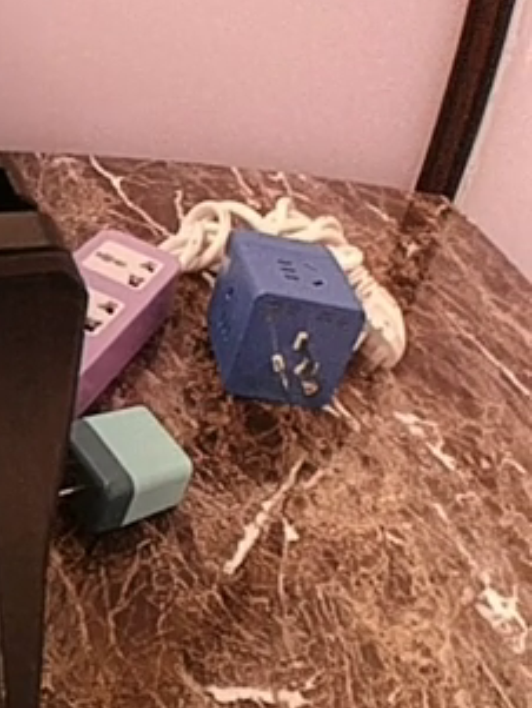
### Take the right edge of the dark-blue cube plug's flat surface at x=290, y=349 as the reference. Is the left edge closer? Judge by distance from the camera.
Yep

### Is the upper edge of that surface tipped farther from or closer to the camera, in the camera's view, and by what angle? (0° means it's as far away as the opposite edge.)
36 degrees closer

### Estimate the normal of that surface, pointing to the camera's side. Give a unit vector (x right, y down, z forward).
x=0.21, y=0.58, z=-0.79

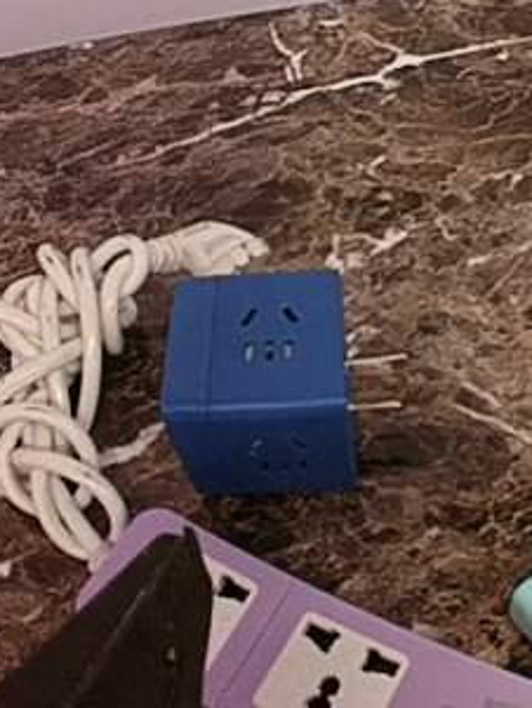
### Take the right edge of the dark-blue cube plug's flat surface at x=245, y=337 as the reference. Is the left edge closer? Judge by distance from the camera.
Nope

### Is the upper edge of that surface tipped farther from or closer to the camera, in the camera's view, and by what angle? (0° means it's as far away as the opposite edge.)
38 degrees farther

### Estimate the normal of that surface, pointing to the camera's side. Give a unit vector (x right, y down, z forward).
x=-0.16, y=-0.60, z=-0.79

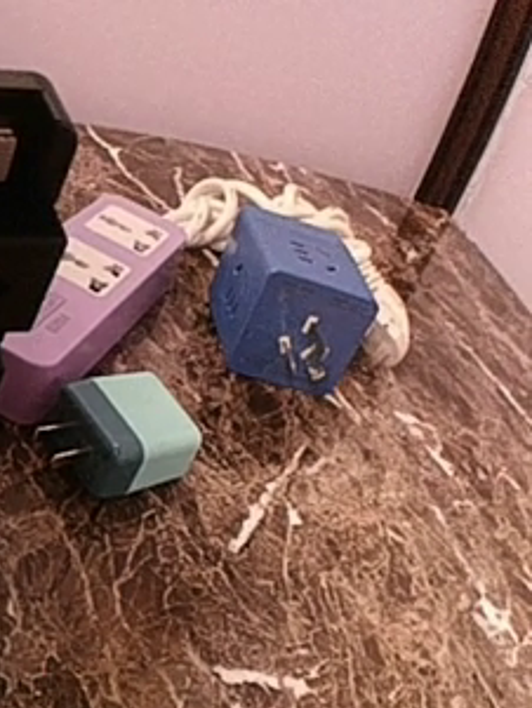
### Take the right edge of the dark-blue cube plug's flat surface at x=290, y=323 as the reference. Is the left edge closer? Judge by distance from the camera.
Yep

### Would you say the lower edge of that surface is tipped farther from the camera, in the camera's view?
Yep

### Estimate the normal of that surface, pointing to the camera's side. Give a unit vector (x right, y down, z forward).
x=0.19, y=0.61, z=-0.77

